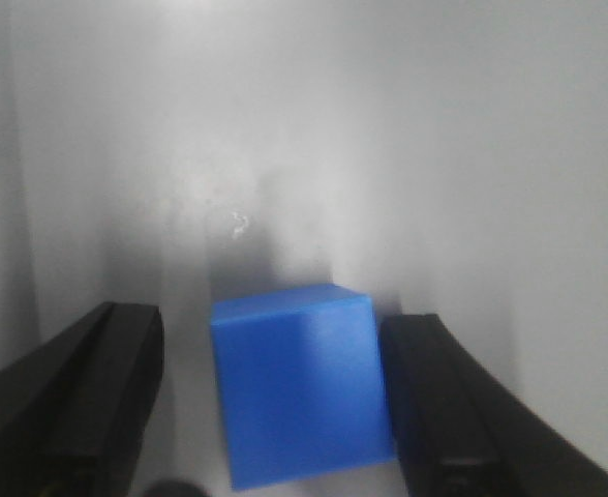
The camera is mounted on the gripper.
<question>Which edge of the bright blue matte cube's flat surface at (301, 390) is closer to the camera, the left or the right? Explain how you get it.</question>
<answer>Normal (right, down, forward): [0.18, -0.02, -0.98]
Result: left</answer>
